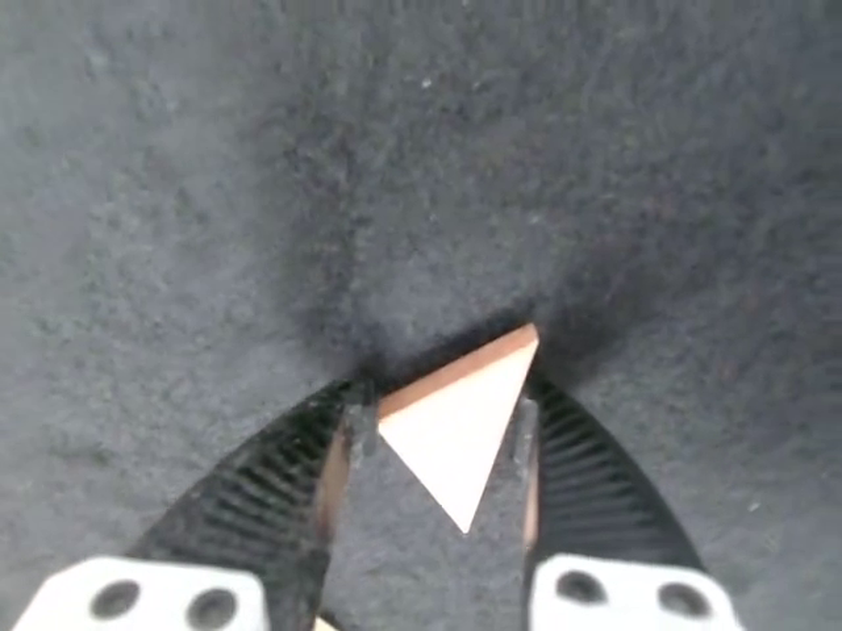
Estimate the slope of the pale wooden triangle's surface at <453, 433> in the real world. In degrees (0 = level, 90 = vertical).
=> 2°.
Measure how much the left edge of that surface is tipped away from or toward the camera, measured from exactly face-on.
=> Toward by 5°.
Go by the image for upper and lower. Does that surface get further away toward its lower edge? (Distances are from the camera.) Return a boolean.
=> True
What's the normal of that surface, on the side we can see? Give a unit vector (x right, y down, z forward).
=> x=0.02, y=0.53, z=-0.85
